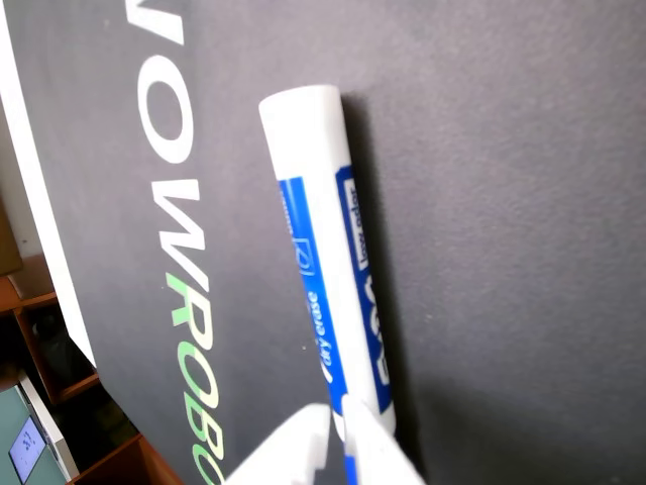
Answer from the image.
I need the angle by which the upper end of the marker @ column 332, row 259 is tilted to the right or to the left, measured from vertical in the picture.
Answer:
12° left
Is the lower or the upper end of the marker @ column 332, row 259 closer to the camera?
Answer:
upper
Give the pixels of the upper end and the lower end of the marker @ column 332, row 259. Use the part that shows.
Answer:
column 297, row 88 and column 369, row 437
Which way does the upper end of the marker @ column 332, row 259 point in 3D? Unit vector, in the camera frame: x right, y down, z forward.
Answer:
x=-0.20, y=-0.96, z=-0.20
